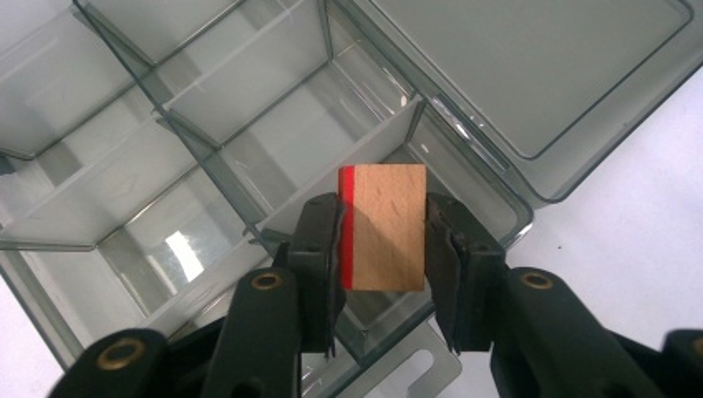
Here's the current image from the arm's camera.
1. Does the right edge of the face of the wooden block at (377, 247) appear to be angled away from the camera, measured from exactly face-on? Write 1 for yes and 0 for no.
1
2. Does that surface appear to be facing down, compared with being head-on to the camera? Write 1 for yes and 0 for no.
1
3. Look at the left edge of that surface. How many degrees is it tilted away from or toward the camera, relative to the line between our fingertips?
Toward the camera by 6°
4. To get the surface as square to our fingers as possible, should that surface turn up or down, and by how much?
Turn it down by 3°
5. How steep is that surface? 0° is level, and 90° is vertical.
24°
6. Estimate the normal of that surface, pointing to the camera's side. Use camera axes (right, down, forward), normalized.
x=0.10, y=0.26, z=-0.96
